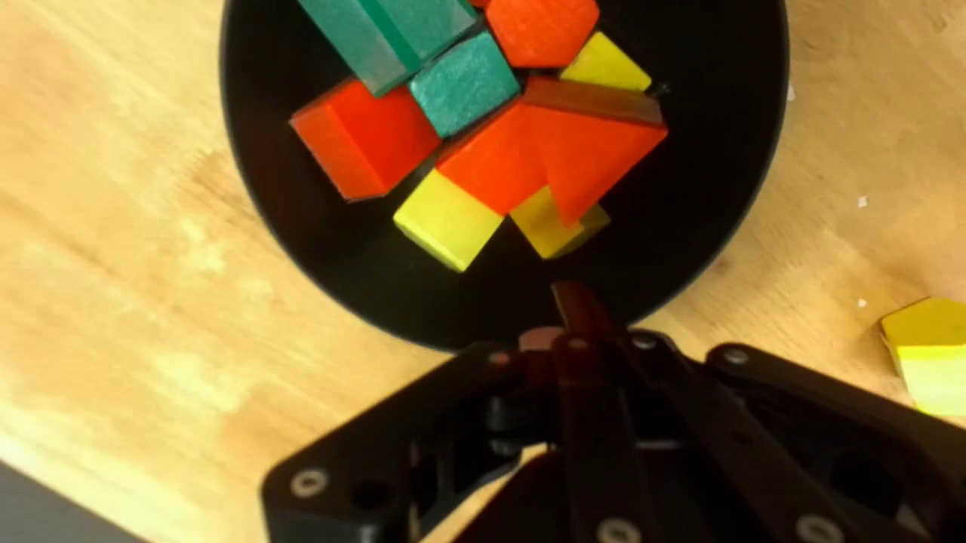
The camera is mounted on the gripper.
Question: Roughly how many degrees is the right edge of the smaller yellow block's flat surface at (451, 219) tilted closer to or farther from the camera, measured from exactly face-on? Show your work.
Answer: Normal (right, down, forward): x=0.05, y=0.15, z=-0.99
Result: 0 degrees

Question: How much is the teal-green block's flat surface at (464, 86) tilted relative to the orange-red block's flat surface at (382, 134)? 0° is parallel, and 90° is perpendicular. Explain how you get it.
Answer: Normal (right, down, forward): x=0.01, y=0.52, z=-0.86
Other normal: x=0.65, y=0.17, z=-0.74
Result: 43 degrees

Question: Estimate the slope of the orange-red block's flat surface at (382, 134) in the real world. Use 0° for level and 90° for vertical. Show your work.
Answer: Normal (right, down, forward): x=0.65, y=0.17, z=-0.74
Up: x=-0.01, y=0.37, z=-0.93
Result: 42 degrees

